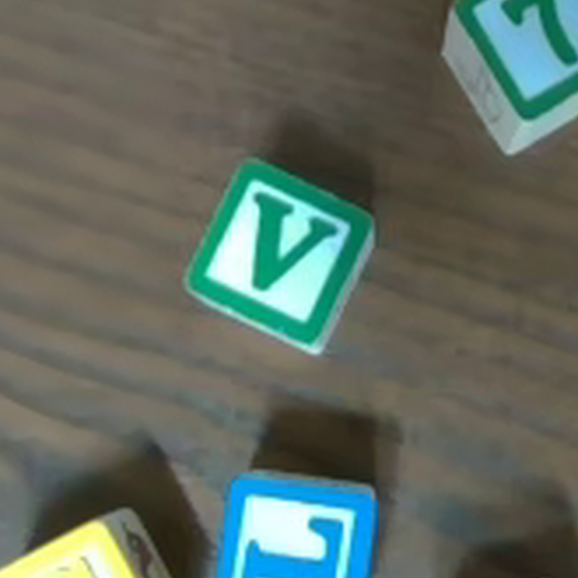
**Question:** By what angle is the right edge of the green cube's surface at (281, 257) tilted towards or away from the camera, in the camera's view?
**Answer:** Towards by 5°.

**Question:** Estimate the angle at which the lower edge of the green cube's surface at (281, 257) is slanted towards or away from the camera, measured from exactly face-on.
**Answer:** Towards by 8°.

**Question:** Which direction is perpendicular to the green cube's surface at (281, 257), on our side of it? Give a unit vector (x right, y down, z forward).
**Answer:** (-0.08, -0.11, -0.99)

